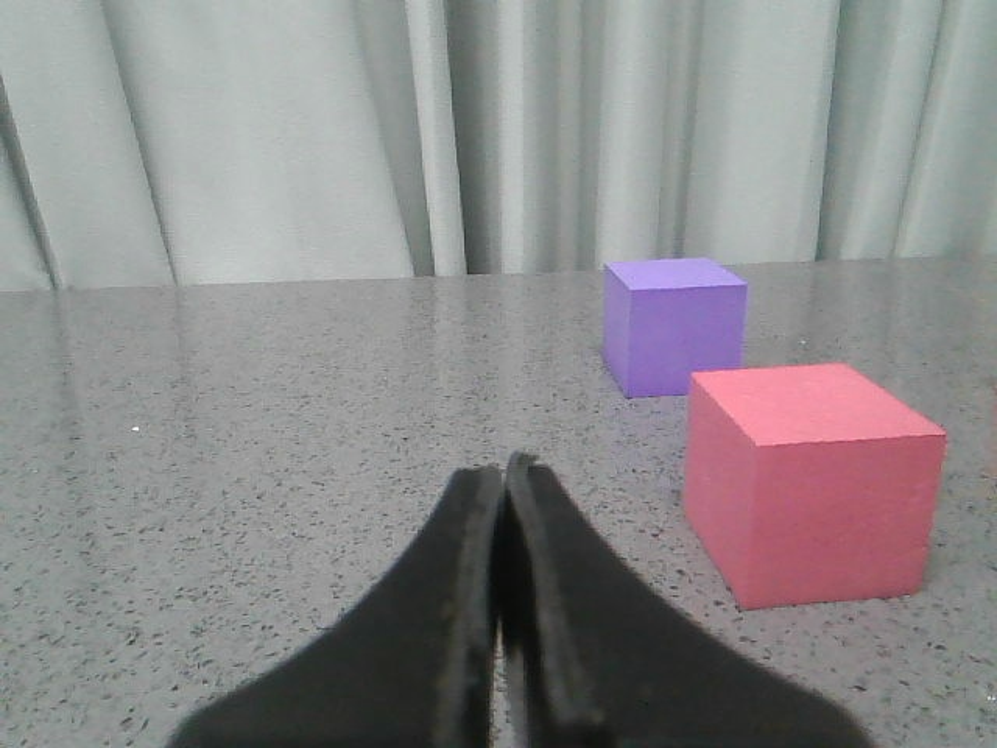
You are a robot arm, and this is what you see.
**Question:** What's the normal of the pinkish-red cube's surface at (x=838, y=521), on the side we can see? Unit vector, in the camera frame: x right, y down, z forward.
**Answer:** (0.08, 0.37, -0.92)

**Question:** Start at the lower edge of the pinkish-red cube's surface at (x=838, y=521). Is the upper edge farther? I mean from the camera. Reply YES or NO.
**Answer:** NO

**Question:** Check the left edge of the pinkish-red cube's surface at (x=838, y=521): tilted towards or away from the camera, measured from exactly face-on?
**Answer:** Towards.

